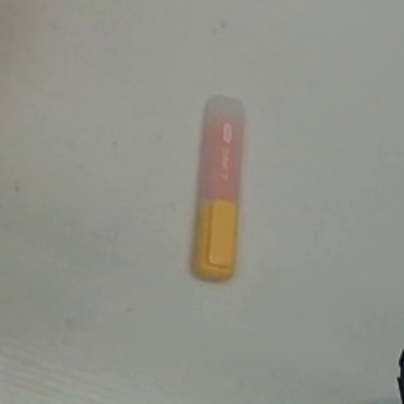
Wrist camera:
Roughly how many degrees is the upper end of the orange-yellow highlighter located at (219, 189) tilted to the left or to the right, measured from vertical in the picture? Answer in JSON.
{"direction": "right", "degrees": 5}
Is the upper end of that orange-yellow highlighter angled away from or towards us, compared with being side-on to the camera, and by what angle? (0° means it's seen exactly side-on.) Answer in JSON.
{"direction": "away", "degrees": 30}
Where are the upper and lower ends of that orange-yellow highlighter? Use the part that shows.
(227, 97) and (211, 280)
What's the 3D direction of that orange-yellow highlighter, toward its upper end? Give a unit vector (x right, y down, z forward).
(0.09, -0.88, 0.47)
